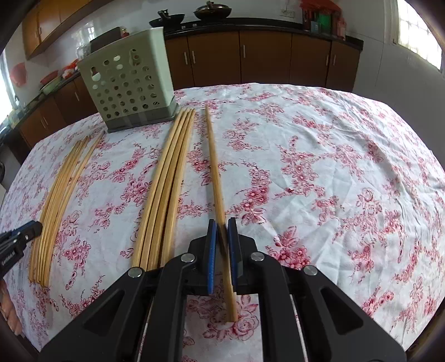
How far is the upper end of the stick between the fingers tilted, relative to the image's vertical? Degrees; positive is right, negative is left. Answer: -7
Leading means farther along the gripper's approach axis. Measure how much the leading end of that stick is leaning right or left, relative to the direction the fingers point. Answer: 8 degrees left
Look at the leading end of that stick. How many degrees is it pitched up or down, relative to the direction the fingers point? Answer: 35 degrees up
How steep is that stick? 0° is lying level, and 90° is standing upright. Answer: 1 degree
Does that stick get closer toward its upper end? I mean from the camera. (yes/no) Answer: No
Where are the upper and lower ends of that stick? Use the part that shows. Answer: <207, 105> and <233, 321>
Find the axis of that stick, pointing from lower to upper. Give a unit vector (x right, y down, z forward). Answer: (-0.11, -0.76, 0.64)
